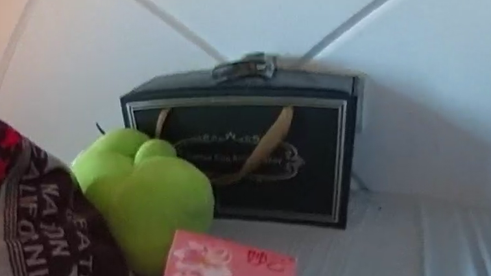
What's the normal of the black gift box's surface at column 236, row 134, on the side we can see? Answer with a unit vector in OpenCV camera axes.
[-0.25, 0.35, -0.90]
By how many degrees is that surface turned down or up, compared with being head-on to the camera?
21° down
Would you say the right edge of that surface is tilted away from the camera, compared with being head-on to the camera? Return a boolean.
False
